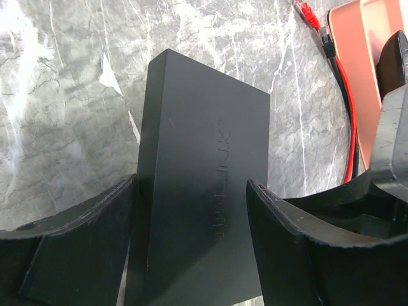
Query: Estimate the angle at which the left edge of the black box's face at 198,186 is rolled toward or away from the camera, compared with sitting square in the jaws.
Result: Toward the camera by 39°.
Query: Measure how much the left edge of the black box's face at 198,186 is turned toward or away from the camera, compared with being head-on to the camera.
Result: Toward the camera by 38°.
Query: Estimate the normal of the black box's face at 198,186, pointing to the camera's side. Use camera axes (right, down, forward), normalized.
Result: [0.63, -0.08, -0.77]
